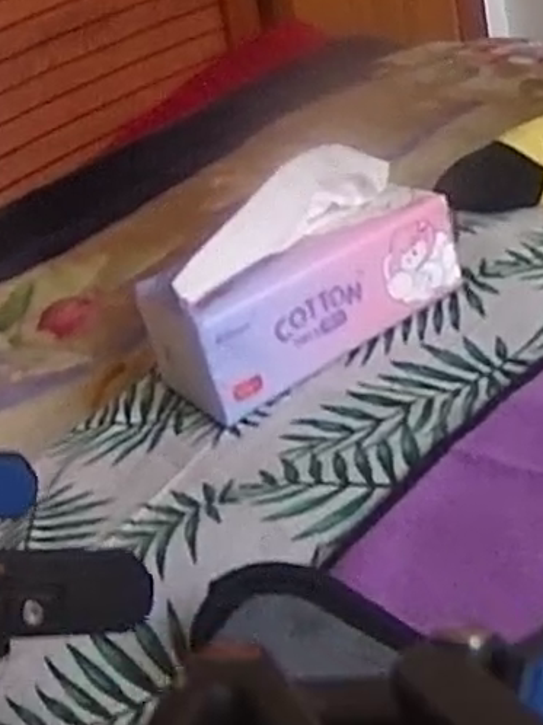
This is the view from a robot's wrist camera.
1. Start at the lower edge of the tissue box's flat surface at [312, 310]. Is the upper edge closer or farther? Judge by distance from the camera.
Closer
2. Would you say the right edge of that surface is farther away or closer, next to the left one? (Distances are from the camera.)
Farther away
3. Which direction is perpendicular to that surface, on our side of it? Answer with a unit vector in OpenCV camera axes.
(0.45, 0.21, -0.87)
